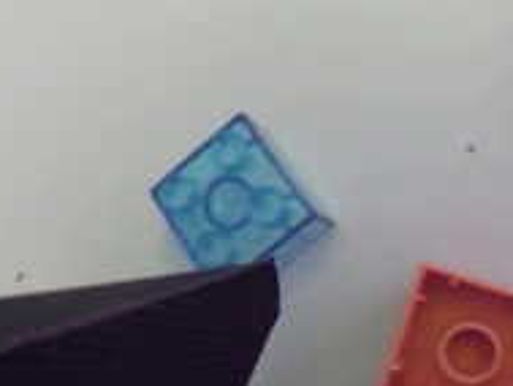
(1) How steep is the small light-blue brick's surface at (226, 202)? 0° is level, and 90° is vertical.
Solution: 2°
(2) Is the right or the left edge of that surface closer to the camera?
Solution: Right
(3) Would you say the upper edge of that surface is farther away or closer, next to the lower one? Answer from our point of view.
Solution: Farther away
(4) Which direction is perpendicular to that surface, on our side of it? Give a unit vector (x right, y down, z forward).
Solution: (-0.32, -0.16, -0.93)
